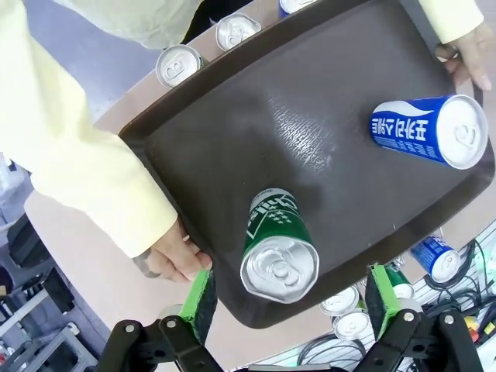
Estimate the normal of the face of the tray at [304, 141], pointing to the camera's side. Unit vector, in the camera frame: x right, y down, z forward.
(-0.06, 0.25, -0.97)

